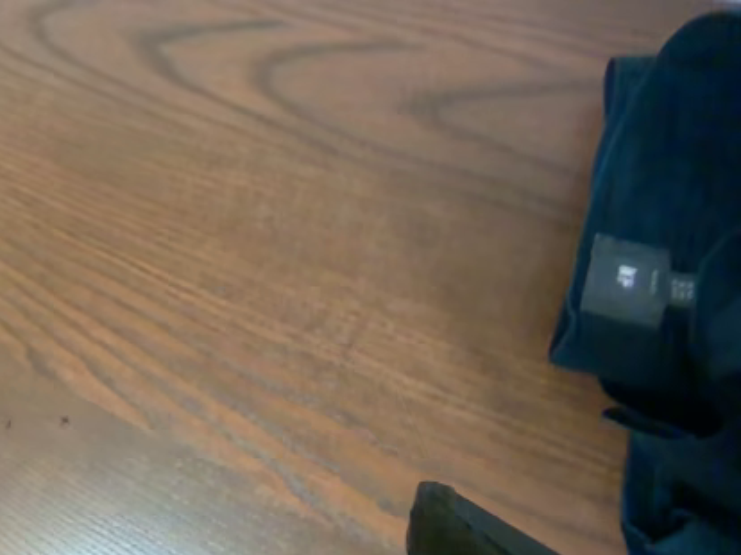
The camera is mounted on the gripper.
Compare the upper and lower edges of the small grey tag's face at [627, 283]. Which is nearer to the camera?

Lower.

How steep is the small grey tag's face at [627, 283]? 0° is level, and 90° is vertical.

6 deg.

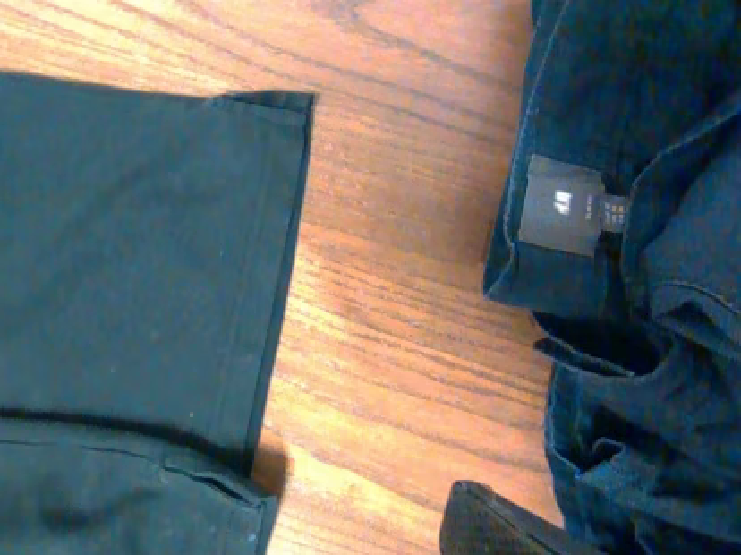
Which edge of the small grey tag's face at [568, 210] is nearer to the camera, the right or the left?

Left.

